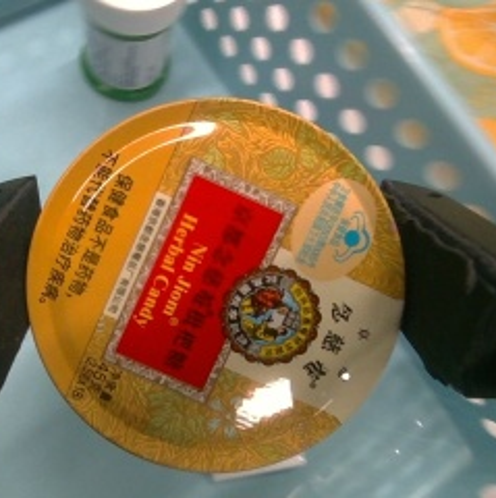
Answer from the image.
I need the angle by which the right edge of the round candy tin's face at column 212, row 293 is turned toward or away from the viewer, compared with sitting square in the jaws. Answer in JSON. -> {"direction": "none", "degrees": 0}
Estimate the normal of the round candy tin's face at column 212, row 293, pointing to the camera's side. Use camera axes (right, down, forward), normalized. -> x=0.15, y=0.06, z=-0.99
